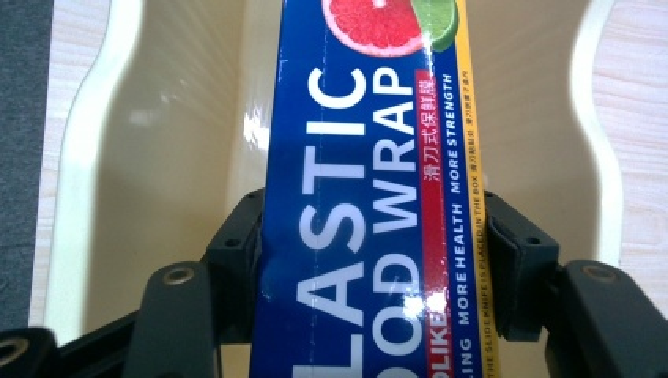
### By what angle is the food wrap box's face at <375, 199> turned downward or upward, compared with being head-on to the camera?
14 degrees upward

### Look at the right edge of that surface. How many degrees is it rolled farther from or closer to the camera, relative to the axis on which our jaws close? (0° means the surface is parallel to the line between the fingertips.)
2 degrees farther from the camera

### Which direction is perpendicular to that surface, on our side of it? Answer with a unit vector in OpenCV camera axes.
(0.03, -0.27, -0.96)

